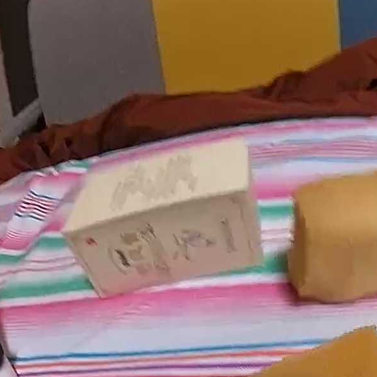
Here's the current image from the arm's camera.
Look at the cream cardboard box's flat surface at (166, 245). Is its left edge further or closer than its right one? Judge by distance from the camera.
further

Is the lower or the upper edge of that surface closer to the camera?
upper

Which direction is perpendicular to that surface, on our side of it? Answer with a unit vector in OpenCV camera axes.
x=-0.10, y=0.49, z=-0.87

